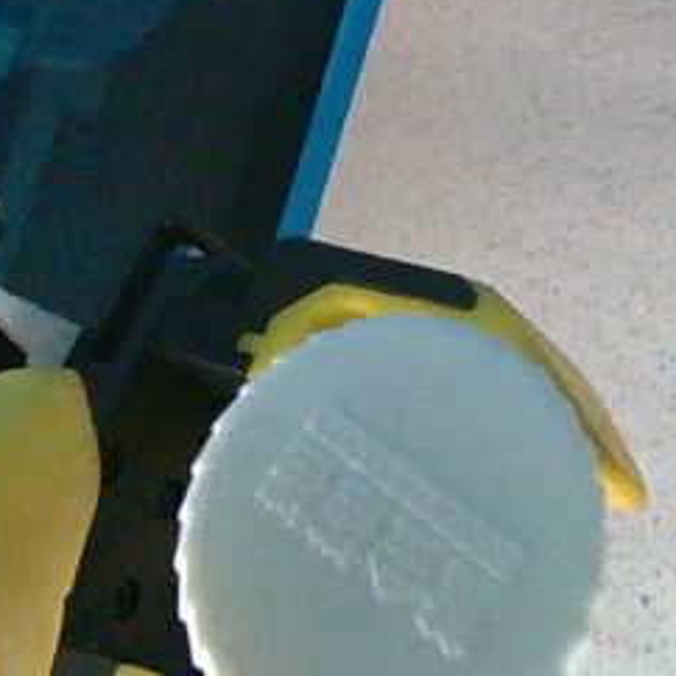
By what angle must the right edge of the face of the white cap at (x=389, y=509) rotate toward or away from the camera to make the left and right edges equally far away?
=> Turn it 4 degrees away from the camera.
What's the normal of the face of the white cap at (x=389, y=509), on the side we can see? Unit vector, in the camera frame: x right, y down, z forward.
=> x=-0.11, y=-0.27, z=-0.96
